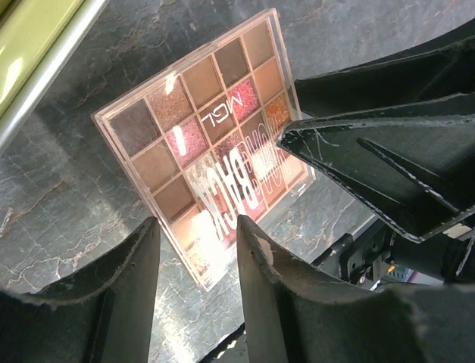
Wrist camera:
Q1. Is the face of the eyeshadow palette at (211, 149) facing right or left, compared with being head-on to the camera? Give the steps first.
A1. Normal (right, down, forward): x=0.67, y=0.20, z=-0.72
Result: right

